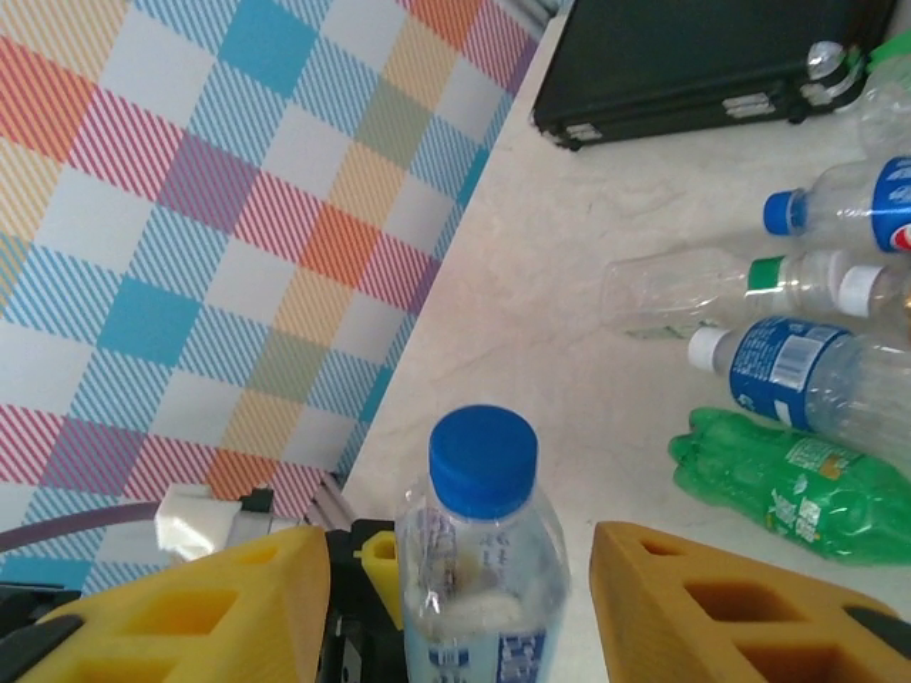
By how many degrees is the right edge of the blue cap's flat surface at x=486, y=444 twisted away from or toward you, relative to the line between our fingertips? 1 degree away
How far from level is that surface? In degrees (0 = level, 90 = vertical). 51 degrees
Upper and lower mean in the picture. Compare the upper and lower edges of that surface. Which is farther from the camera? upper
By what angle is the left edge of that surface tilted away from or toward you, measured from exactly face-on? 3 degrees toward
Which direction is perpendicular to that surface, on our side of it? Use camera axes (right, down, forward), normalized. [0.00, -0.74, -0.67]
